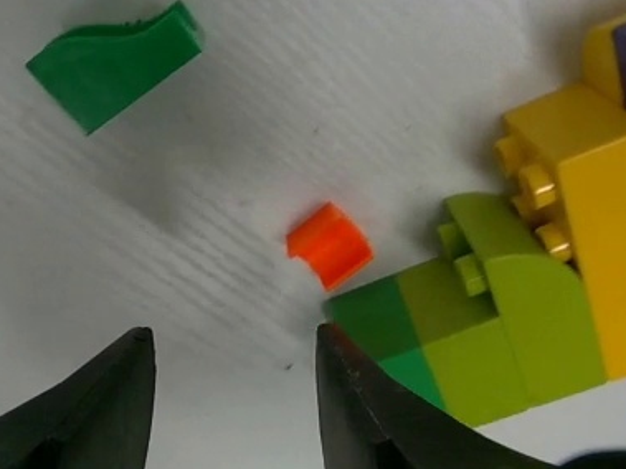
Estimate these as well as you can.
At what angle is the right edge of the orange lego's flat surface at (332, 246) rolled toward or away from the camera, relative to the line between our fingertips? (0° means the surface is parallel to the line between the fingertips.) 1° toward
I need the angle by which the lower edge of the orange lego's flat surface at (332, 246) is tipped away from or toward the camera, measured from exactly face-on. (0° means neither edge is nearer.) 17° away
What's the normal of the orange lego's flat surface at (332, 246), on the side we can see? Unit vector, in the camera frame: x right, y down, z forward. x=0.07, y=0.28, z=-0.96
